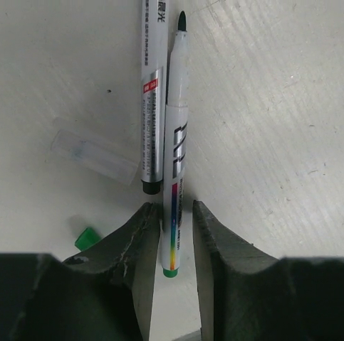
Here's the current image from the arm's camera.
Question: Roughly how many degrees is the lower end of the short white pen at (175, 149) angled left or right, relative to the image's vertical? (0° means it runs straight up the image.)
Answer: left by 2°

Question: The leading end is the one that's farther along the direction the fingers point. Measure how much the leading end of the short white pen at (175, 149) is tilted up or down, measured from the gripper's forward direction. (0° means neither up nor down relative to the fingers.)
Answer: up by 60°

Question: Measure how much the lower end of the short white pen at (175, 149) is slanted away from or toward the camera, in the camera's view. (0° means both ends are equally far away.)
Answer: away by 19°

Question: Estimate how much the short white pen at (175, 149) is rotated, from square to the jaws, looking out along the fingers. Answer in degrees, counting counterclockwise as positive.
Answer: -2

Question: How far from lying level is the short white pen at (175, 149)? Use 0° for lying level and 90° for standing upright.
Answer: 6°

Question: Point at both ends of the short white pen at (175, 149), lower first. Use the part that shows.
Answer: (170, 277) and (180, 11)

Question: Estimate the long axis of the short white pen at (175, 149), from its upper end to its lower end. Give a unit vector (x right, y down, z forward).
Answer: [-0.03, 0.94, 0.33]

